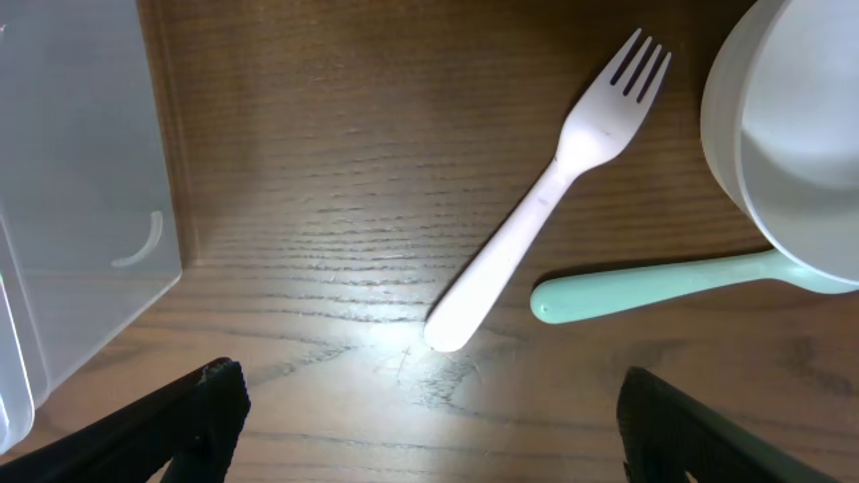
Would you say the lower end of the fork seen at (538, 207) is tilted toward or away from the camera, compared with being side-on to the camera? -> Away
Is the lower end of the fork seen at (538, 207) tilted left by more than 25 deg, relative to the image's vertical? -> Yep
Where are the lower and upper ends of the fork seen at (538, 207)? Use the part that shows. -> (431, 346) and (663, 43)
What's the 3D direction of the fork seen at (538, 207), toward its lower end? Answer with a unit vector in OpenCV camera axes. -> [-0.52, 0.77, 0.37]
